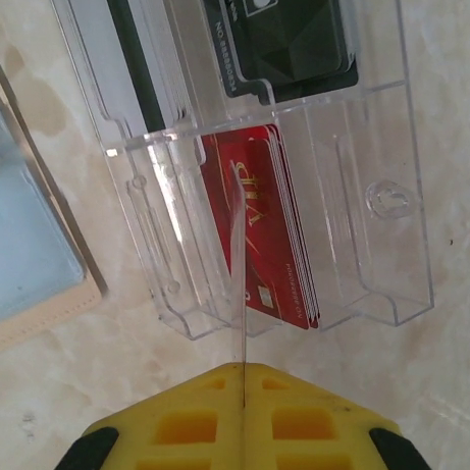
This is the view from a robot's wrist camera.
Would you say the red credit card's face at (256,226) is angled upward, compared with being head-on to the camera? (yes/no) No
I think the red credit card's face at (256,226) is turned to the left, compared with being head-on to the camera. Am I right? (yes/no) Yes
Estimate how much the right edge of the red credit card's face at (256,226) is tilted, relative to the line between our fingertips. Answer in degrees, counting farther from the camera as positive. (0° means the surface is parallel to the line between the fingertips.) -48
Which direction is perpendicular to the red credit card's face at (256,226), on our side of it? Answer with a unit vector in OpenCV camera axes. x=-0.75, y=0.38, z=-0.54
